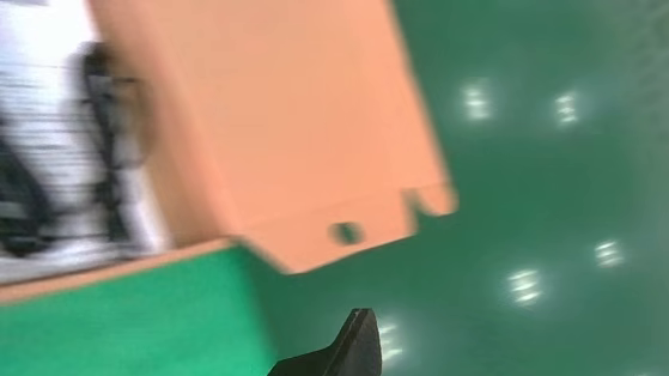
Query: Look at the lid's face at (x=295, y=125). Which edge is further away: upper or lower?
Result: upper
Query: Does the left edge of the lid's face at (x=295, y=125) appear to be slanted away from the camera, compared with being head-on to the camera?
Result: no
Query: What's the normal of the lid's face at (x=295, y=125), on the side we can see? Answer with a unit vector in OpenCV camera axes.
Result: x=0.49, y=-0.22, z=-0.84
